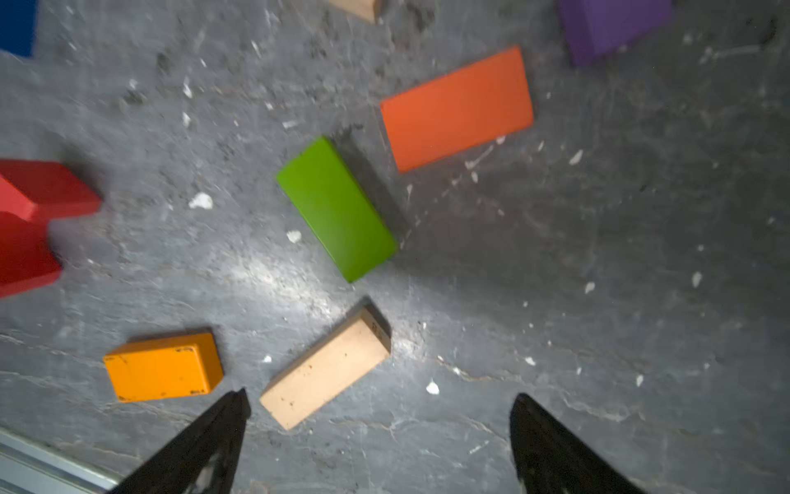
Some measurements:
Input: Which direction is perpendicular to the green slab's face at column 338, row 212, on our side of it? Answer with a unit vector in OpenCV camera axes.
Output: x=-0.01, y=0.20, z=-0.98
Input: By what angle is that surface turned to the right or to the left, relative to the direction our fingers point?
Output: 5 degrees to the left
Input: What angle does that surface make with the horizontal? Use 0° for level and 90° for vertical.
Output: 0 degrees
